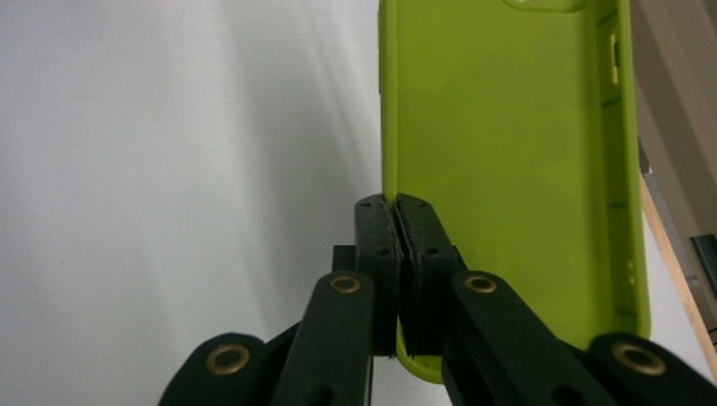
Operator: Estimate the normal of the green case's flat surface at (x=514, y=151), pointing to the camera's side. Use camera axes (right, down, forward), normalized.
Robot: x=0.01, y=-0.05, z=-1.00
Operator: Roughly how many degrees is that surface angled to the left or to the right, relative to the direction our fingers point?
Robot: 0 degrees.
